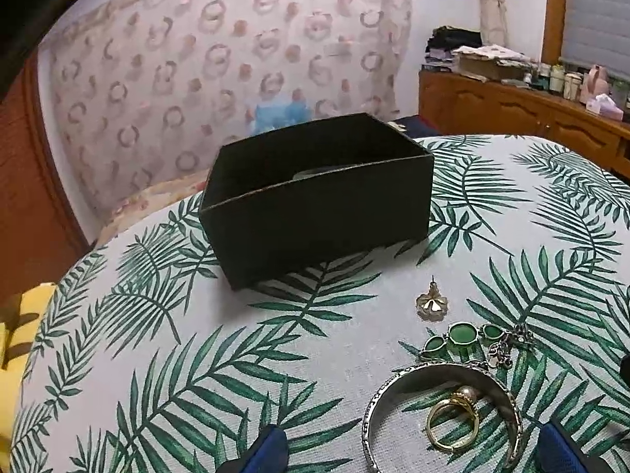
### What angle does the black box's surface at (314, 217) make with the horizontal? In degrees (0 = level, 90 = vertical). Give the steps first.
Normal (right, down, forward): x=0.20, y=0.53, z=-0.82
Up: x=-0.18, y=-0.82, z=-0.54
Result: 89°.

